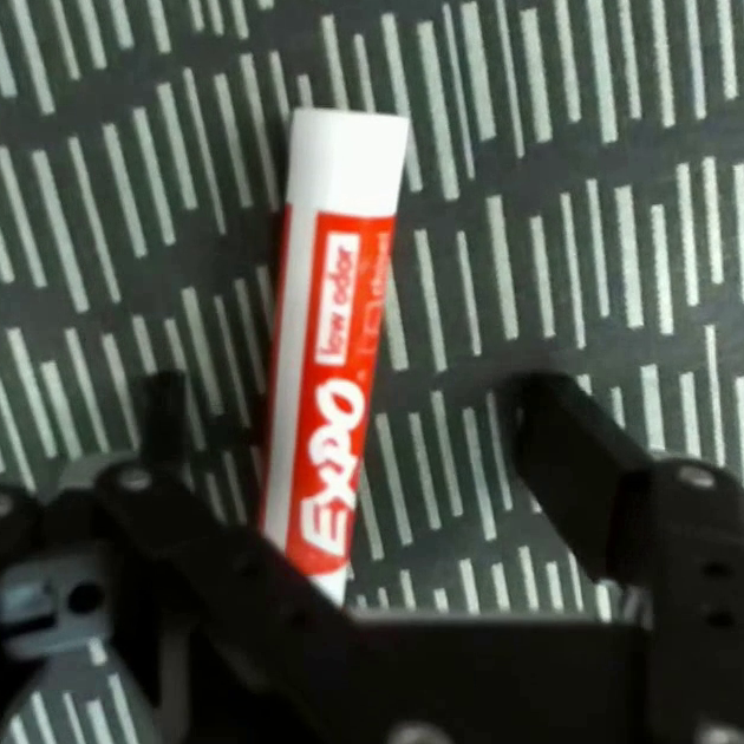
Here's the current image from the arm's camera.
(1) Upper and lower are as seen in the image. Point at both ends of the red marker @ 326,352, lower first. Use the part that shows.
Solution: 298,596 and 355,111
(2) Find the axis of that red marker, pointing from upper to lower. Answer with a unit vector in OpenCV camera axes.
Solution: x=-0.13, y=0.95, z=0.29
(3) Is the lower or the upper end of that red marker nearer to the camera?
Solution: The upper end
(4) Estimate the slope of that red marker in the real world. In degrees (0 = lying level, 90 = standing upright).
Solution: 0°
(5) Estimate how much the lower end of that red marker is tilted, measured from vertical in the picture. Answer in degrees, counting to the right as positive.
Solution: -7
